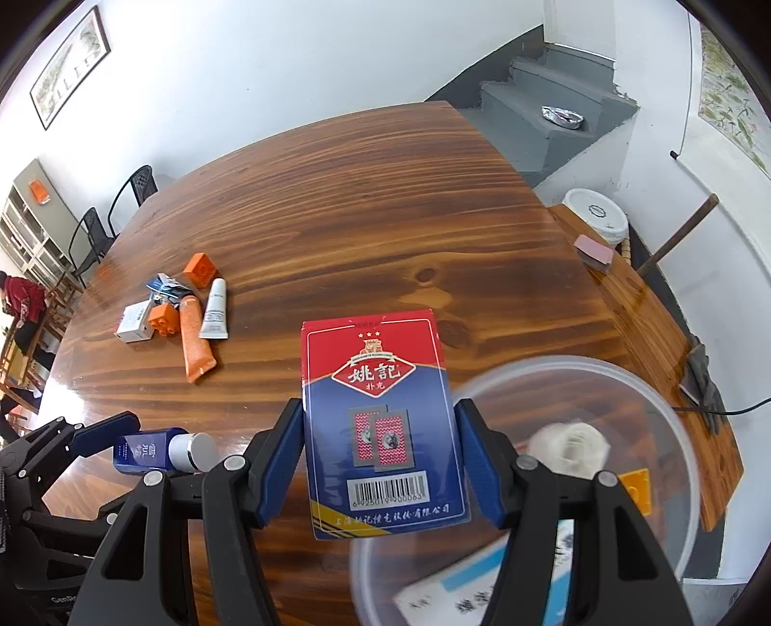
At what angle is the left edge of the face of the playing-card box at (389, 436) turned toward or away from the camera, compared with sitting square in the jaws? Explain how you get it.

Normal (right, down, forward): [-0.02, -0.49, -0.87]
Line between the fingertips: [1.00, 0.00, 0.02]
Result: away by 2°

